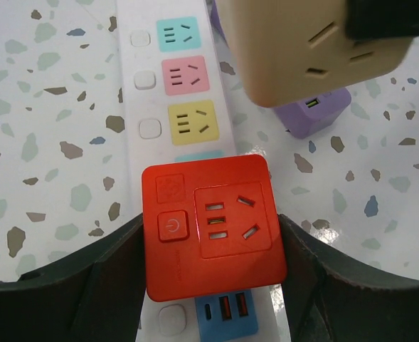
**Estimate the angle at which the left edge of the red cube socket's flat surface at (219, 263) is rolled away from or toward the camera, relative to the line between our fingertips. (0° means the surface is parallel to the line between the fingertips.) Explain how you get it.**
Normal (right, down, forward): [-0.01, -0.27, -0.96]
Line between the fingertips: [1.00, 0.00, -0.06]
Result: toward the camera by 2°

